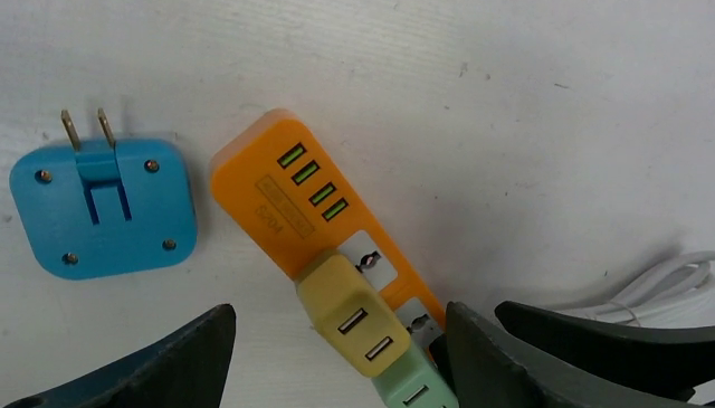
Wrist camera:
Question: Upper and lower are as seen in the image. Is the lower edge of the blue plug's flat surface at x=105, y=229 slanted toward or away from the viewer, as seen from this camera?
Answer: Away from the viewer

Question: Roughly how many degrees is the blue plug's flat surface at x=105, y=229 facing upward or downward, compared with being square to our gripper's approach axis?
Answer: Upward by 27 deg

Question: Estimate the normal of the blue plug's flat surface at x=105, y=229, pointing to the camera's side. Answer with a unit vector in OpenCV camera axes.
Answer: [0.28, 0.28, -0.92]

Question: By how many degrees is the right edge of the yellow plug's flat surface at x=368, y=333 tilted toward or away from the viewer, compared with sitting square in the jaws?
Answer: Away from the viewer by 18 deg

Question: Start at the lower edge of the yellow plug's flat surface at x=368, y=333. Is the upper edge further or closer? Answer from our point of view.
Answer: Closer

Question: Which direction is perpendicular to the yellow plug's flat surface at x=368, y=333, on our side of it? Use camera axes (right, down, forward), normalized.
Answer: [0.31, 0.20, -0.93]

